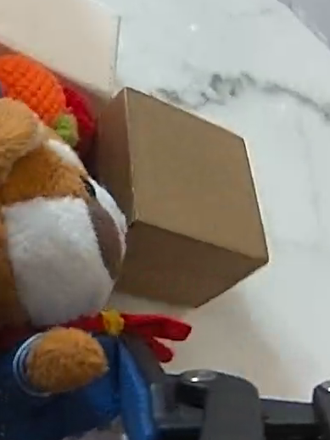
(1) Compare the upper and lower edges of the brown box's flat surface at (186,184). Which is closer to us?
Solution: Lower
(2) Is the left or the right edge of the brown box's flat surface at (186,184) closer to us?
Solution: Left
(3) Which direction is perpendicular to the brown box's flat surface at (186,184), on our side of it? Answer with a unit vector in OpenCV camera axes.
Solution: (0.56, -0.52, -0.64)
